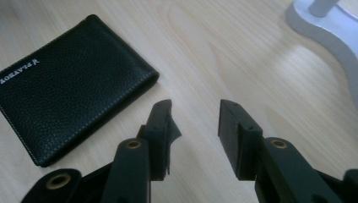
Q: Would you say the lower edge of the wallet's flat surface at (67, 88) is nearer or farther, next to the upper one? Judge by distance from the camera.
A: Nearer.
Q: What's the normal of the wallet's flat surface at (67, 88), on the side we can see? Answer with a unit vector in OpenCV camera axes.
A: [0.04, -0.39, -0.92]
